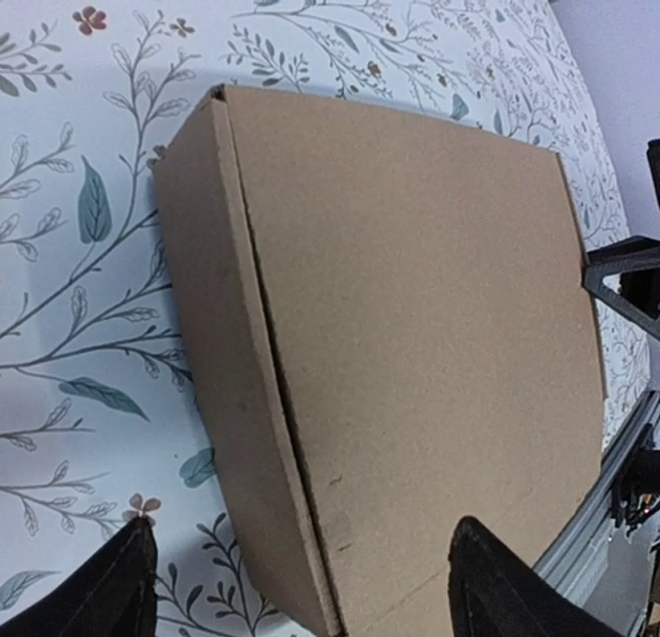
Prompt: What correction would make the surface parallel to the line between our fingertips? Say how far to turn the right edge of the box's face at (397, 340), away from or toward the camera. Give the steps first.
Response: Normal (right, down, forward): x=0.61, y=-0.11, z=-0.78
Line between the fingertips: x=1.00, y=0.00, z=0.06
Result: Turn it toward the camera by 34°.

